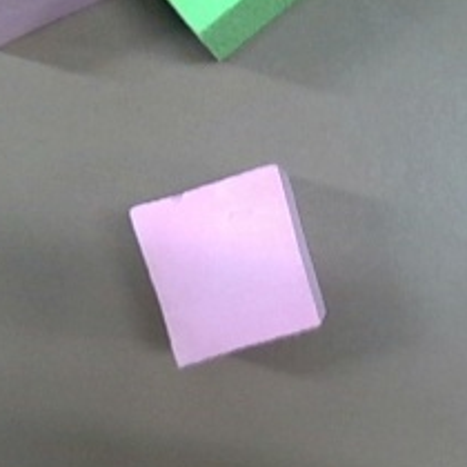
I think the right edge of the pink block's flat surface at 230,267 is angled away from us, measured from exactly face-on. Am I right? nope
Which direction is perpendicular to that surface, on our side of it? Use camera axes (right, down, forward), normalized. x=-0.15, y=0.00, z=-0.99
